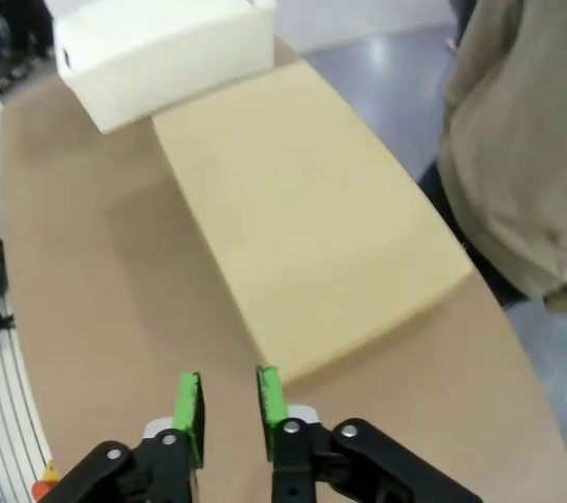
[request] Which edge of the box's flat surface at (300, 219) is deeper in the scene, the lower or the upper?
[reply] The upper edge
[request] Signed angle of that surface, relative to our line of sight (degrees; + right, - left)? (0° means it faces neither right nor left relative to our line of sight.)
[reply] 2
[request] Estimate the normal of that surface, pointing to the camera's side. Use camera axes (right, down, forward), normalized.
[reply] x=0.00, y=-0.43, z=-0.90
